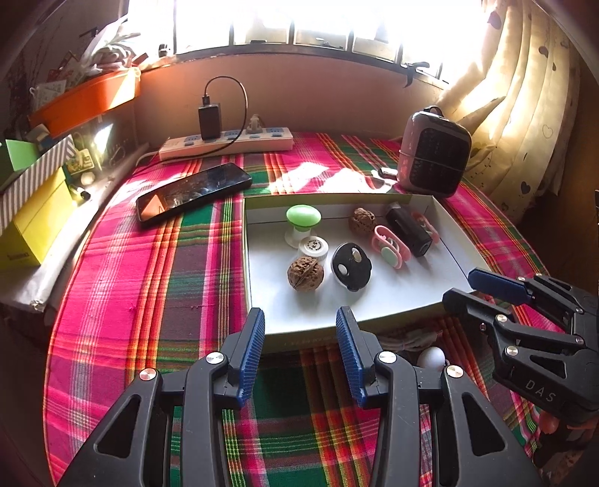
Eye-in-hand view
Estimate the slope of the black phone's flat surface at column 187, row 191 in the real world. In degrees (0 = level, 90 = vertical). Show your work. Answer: Normal (right, down, forward): [0.07, -0.71, -0.70]
Up: [0.08, -0.71, -0.70]
Result: 0 degrees.
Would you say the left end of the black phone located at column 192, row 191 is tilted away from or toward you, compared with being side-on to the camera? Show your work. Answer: Ends: left column 137, row 215; right column 249, row 171
Axis, right to left (right, down, forward): [-0.78, 0.39, -0.48]
Result: Toward.
